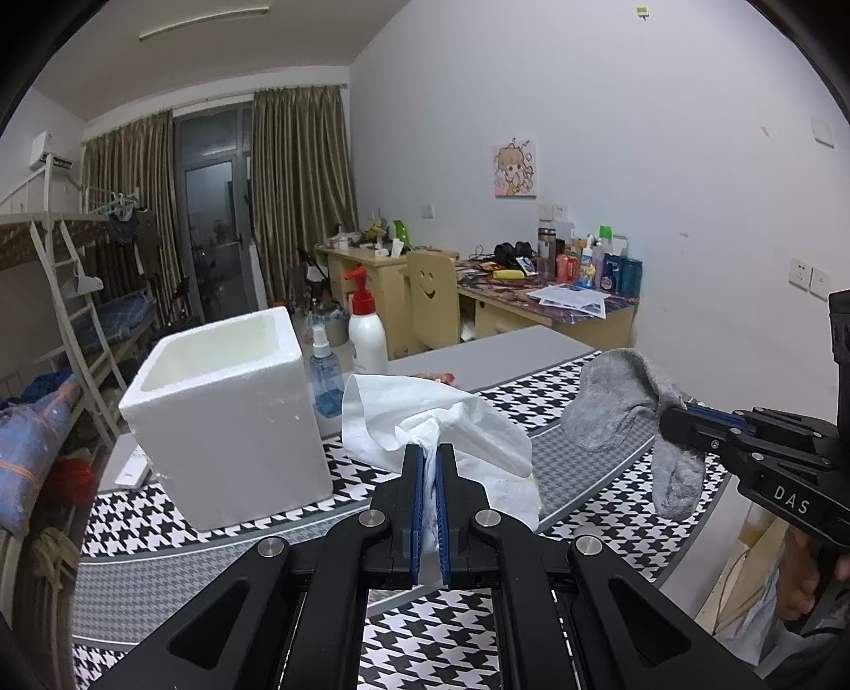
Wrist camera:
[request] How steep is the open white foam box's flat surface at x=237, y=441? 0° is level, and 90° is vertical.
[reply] 89 degrees
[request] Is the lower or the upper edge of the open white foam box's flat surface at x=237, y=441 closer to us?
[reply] the upper edge
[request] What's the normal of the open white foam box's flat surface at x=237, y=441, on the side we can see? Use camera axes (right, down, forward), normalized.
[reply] [0.47, 0.34, -0.81]
